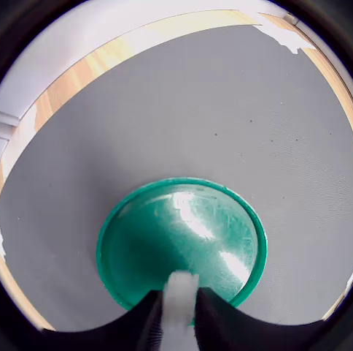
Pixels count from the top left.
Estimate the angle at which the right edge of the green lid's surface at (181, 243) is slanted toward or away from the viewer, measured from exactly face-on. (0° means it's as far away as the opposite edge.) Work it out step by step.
Normal (right, down, forward): x=0.01, y=-0.04, z=-1.00
Result: Away from the viewer by 2°.
